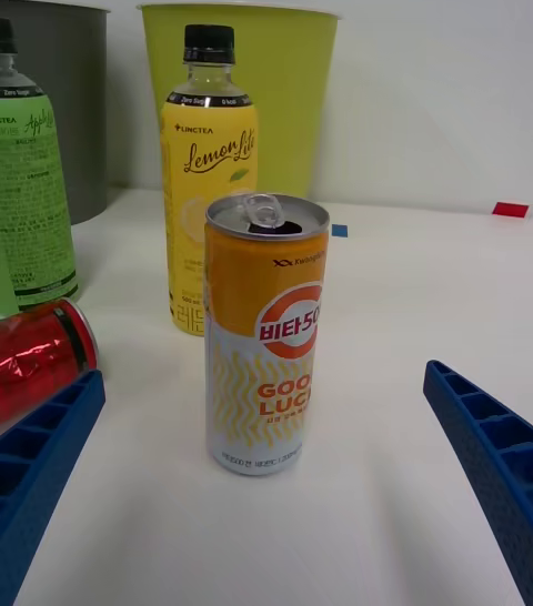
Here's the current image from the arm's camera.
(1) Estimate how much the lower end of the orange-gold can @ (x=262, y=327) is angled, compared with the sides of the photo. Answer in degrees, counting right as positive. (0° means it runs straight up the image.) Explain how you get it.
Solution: Ends: lower (x=251, y=474); upper (x=272, y=194)
Result: -4
